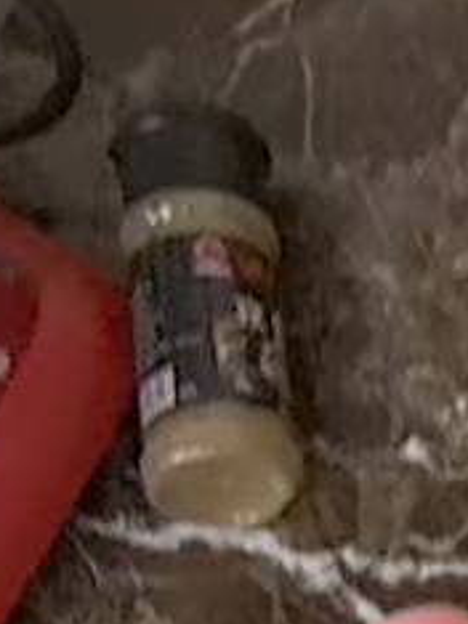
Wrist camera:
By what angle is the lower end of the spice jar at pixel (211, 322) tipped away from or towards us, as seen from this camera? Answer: Towards us by 32 degrees.
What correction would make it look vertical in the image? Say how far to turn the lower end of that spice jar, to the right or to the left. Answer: Turn it to the left by 6 degrees.
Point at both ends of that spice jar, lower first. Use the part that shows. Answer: (232, 529) and (189, 104)
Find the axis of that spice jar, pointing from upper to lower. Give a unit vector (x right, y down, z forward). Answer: x=0.05, y=0.85, z=-0.53
